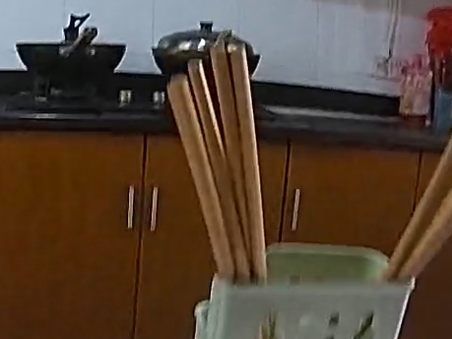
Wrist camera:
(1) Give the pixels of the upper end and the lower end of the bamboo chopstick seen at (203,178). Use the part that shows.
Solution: (174,75) and (229,281)
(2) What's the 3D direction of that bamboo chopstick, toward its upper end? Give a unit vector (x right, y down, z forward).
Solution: x=-0.20, y=-0.84, z=-0.51
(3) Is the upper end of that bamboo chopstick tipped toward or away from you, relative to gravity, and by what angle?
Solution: Toward by 23 deg.
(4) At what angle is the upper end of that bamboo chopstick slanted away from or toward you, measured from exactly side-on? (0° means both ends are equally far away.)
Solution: Toward by 32 deg.
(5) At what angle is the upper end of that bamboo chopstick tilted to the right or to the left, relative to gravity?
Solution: Left by 19 deg.
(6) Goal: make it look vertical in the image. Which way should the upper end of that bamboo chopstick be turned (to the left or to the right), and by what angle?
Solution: Turn it right by 15 deg.
